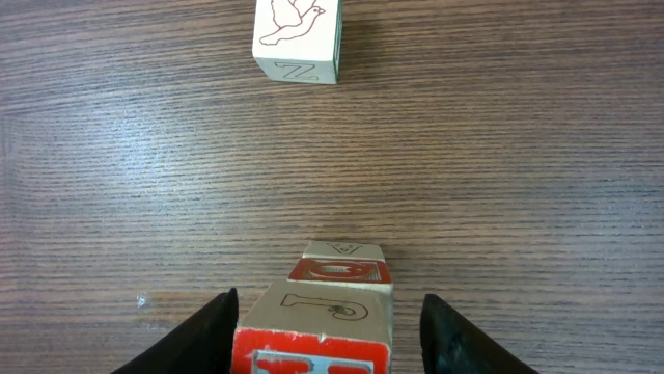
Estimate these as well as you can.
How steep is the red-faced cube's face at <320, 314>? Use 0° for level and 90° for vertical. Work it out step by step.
Normal (right, down, forward): (0.08, -1.00, -0.04)
Up: (-0.06, 0.00, -1.00)
Result: 88°
